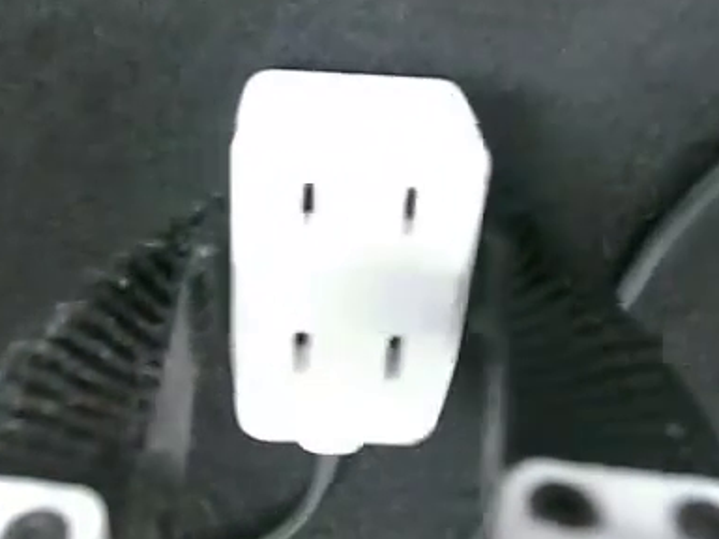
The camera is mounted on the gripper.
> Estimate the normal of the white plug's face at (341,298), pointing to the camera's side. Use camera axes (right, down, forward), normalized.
(0.02, 0.57, -0.82)
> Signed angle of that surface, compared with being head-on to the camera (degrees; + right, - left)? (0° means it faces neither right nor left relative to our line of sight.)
0
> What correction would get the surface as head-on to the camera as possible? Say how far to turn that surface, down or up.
turn it up by 37°
